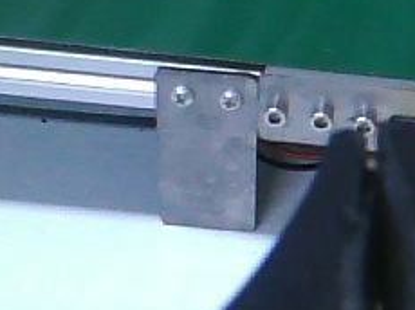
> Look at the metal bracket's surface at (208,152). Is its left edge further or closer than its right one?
Further.
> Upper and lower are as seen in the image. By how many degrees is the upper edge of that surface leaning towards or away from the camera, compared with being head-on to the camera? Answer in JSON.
{"direction": "towards", "degrees": 43}
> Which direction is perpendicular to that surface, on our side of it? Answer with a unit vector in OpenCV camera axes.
x=-0.18, y=0.68, z=-0.71
